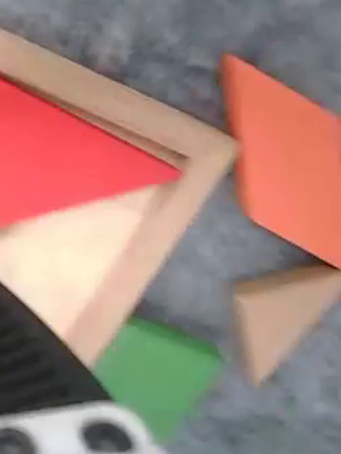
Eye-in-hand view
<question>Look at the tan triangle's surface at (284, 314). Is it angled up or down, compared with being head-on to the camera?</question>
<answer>Down.</answer>
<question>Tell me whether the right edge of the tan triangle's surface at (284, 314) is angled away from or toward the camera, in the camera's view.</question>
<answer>Away.</answer>
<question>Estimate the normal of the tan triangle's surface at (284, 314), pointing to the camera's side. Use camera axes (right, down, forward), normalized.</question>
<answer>(0.25, 0.47, -0.85)</answer>
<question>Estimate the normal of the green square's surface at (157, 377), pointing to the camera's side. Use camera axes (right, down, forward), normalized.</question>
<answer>(0.26, 0.45, -0.85)</answer>
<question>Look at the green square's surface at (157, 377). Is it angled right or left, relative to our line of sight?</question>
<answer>Right.</answer>
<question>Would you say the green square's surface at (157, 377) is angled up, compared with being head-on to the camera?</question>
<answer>No.</answer>
